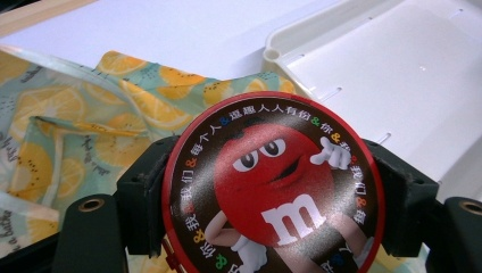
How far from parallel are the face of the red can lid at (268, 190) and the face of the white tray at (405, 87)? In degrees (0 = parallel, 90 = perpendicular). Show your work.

Normal (right, down, forward): [0.06, -0.29, -0.96]
Other normal: [0.05, -0.45, -0.89]
Result: 10 degrees

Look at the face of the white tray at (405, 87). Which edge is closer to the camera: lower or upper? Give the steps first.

Normal (right, down, forward): [0.05, -0.45, -0.89]
Result: lower

